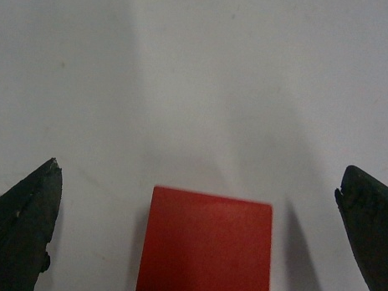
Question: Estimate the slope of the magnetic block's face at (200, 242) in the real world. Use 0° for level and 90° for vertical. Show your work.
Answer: Normal (right, down, forward): [0.09, -0.26, -0.96]
Up: [0.07, -0.31, -0.95]
Result: 3 deg

